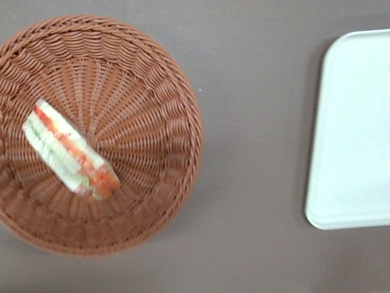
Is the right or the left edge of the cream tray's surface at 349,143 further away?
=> The right edge
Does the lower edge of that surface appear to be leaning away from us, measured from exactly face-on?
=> Yep
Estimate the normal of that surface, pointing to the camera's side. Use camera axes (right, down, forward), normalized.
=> (0.24, 0.15, -0.96)
